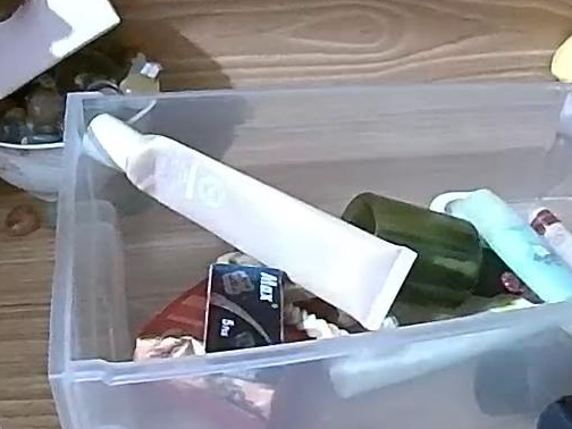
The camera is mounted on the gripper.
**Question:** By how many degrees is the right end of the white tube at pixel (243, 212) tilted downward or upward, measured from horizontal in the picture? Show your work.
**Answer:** Ends: right (397, 298); left (90, 126)
Result: downward by 29°

